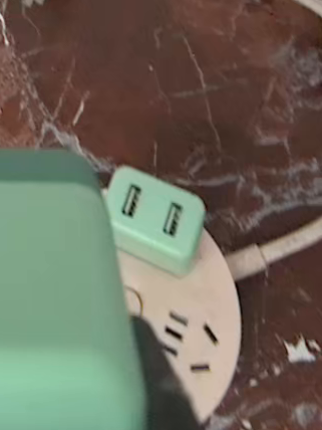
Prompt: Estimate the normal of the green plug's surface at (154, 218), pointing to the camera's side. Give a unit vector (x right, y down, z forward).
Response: x=0.02, y=-0.27, z=-0.96

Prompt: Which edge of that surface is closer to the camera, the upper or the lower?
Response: Lower

